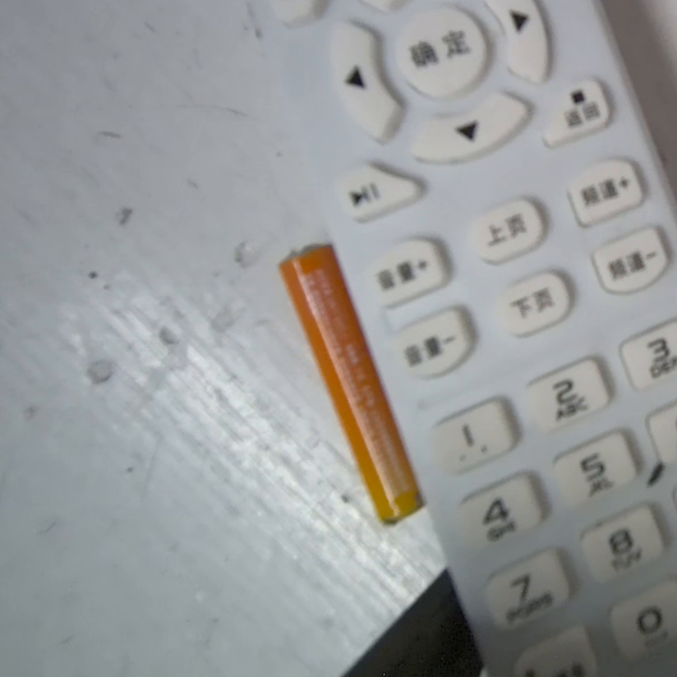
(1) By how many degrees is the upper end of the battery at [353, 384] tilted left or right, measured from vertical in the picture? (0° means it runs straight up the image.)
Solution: Left by 22°
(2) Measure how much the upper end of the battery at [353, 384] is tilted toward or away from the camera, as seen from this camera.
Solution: Away from the camera by 2°
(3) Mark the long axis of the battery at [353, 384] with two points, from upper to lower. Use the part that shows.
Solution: [298, 249] and [406, 516]
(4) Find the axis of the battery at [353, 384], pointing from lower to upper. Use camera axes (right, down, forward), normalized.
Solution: (-0.36, -0.93, 0.11)
